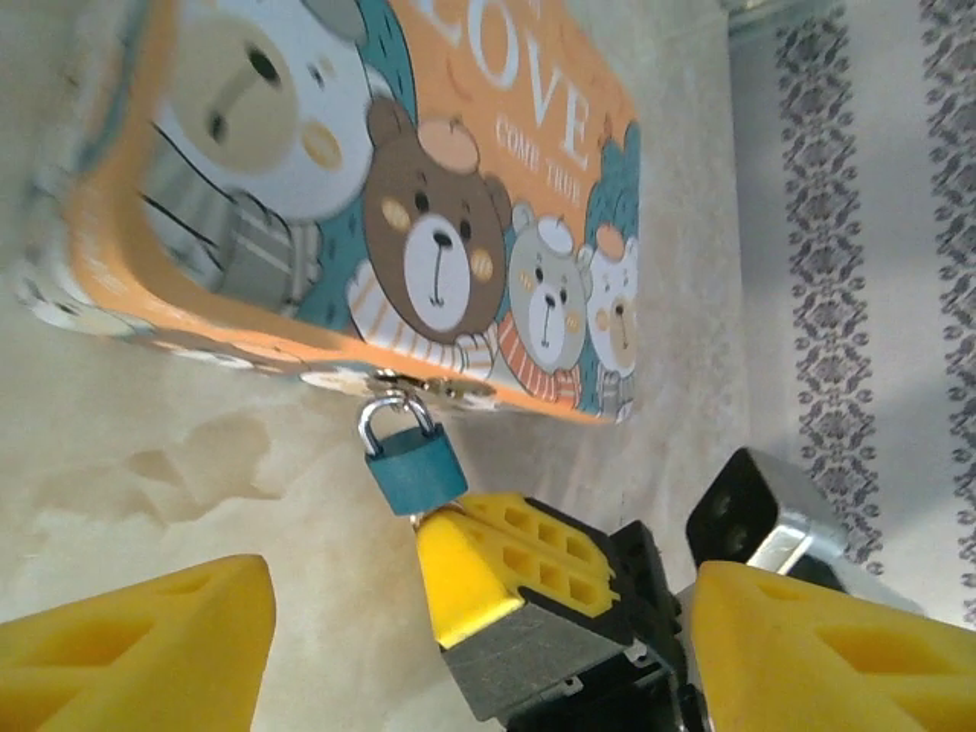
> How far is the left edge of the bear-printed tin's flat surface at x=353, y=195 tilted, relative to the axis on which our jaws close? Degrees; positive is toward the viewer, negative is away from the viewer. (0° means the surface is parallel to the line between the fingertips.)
52
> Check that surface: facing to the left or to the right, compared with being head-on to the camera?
to the right
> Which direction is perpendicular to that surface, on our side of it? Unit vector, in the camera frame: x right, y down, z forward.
[0.80, -0.05, -0.60]
